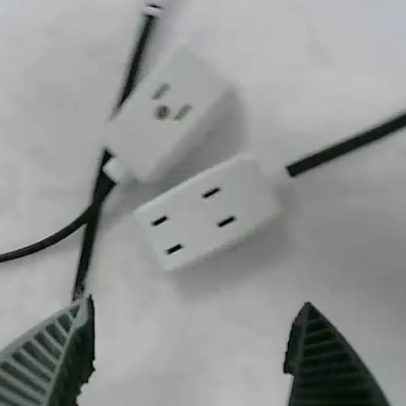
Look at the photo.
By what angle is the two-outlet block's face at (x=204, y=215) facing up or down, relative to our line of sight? 5° down
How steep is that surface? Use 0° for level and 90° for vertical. 2°
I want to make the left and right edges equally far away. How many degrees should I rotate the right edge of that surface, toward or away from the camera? turn it 4° away from the camera
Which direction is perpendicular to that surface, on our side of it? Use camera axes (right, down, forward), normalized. (-0.07, 0.06, -1.00)
